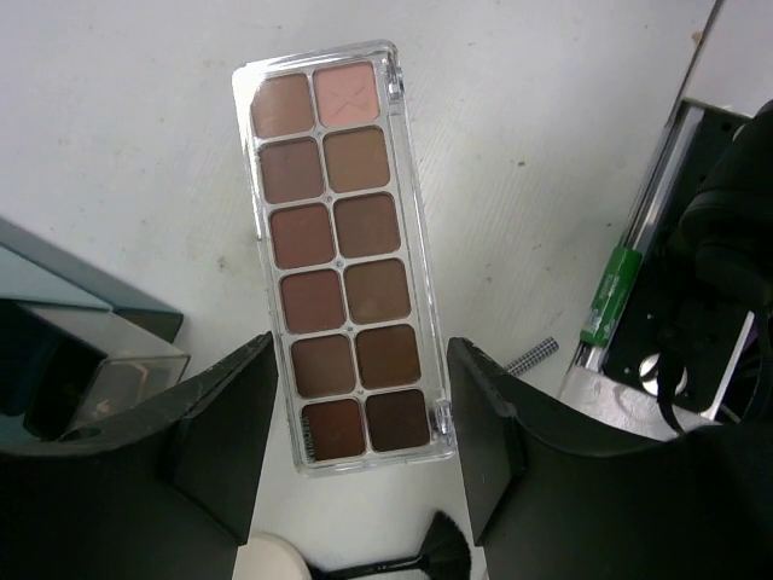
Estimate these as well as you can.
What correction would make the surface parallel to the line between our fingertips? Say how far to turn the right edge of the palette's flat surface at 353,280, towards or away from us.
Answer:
turn it 1° away from us
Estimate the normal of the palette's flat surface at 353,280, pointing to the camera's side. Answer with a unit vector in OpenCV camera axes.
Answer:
[-0.02, -0.03, -1.00]
